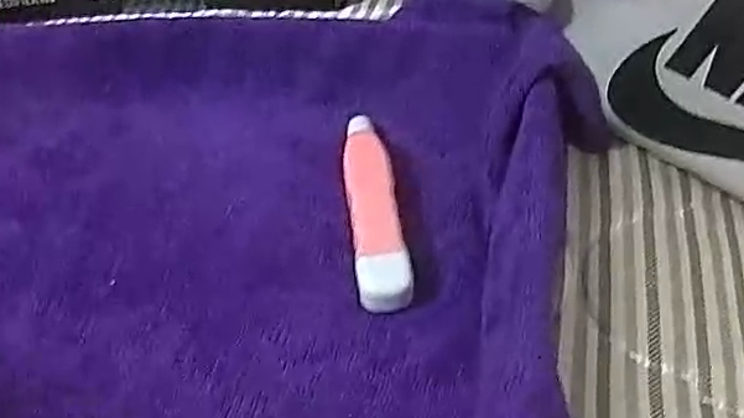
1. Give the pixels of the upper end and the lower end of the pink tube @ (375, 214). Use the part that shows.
(359, 115) and (390, 313)
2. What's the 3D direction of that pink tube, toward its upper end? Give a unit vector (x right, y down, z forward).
x=-0.10, y=-0.67, z=0.74
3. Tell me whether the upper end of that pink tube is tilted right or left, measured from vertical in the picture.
left
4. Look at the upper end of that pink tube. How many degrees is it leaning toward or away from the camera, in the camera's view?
away by 48°
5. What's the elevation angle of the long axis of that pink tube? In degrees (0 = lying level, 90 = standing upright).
1°
